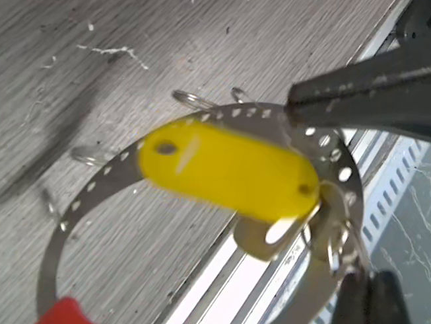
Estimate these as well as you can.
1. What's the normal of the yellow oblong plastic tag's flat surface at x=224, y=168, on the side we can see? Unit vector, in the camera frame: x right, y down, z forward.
x=-0.02, y=-0.21, z=-0.98
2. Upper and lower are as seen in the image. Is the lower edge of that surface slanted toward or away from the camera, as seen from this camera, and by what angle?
Toward the camera by 11 deg
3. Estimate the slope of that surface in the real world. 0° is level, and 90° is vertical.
41 deg
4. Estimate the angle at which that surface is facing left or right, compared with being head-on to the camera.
0 deg
